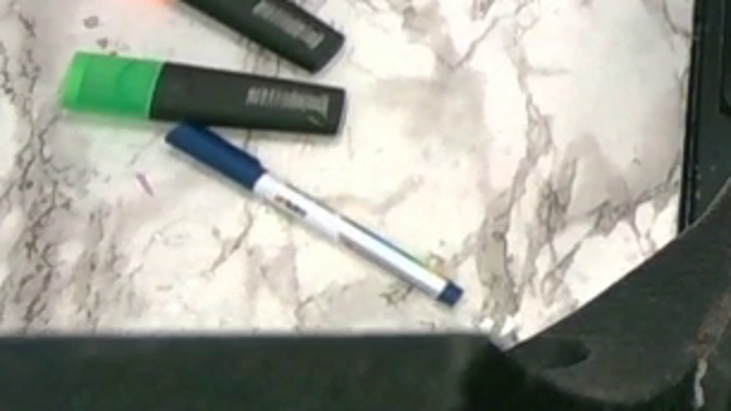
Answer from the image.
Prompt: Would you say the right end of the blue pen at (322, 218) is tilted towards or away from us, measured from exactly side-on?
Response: Towards.

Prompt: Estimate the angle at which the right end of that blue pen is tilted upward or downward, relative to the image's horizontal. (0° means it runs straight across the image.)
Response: Down by 31 degrees.

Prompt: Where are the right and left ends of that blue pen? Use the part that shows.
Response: (460, 299) and (171, 128)

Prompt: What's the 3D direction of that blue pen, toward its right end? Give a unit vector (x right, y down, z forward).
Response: (0.81, 0.55, -0.19)

